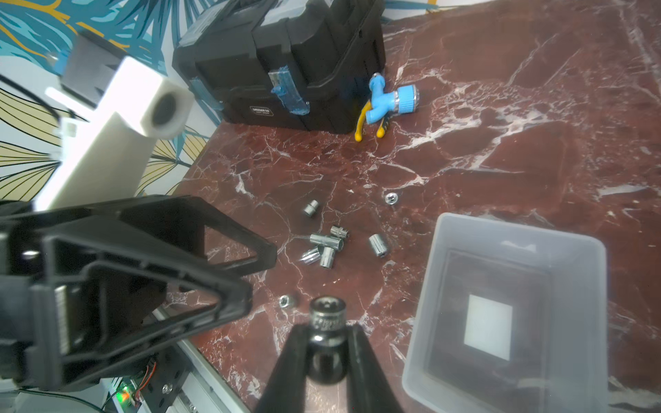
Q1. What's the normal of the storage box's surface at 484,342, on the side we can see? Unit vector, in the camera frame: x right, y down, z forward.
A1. (-0.38, -0.46, -0.80)

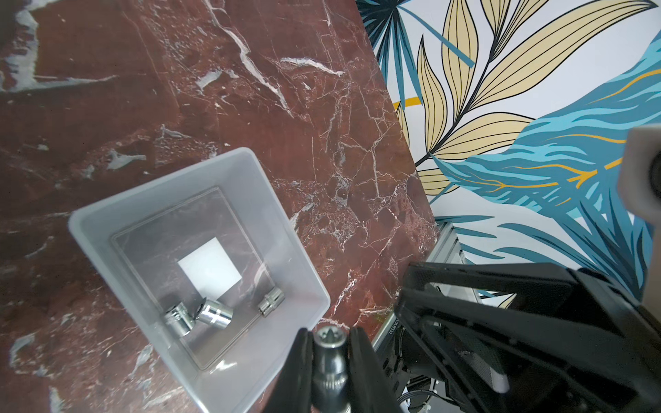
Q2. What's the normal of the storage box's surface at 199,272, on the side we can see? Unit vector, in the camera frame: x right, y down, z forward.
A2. (0.66, -0.20, -0.72)

